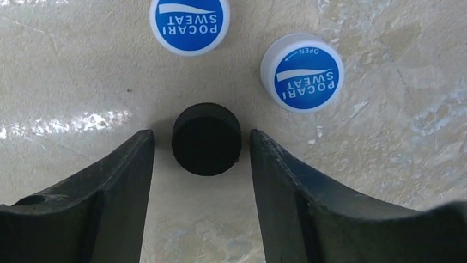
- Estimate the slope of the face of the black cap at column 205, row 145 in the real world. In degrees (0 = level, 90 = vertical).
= 1 deg
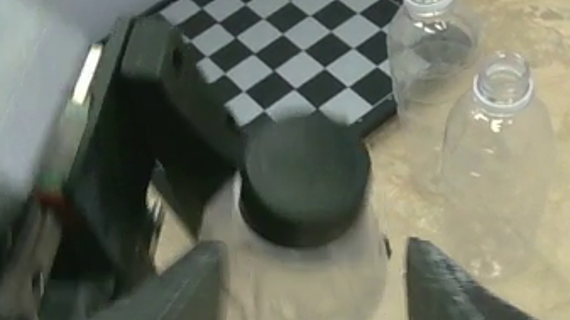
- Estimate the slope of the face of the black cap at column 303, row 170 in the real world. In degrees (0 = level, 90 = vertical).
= 11 deg
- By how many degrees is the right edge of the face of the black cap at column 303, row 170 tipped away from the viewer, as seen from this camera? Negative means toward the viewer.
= -2
